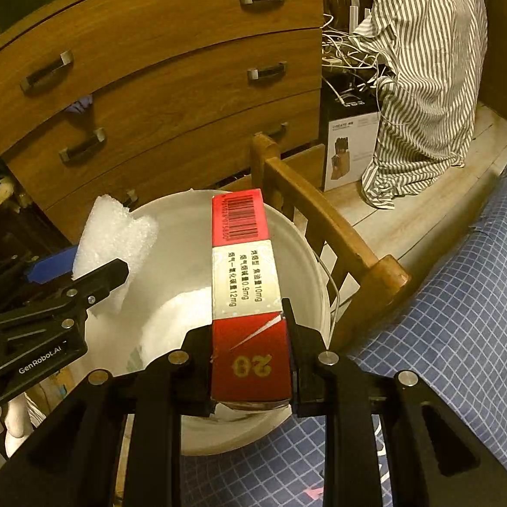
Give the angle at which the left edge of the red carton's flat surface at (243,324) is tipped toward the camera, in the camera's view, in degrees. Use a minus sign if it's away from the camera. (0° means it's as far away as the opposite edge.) -7
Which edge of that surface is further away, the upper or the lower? upper
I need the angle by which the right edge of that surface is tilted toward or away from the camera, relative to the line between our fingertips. toward by 5°
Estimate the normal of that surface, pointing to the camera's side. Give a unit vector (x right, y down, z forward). x=-0.08, y=-0.62, z=-0.78
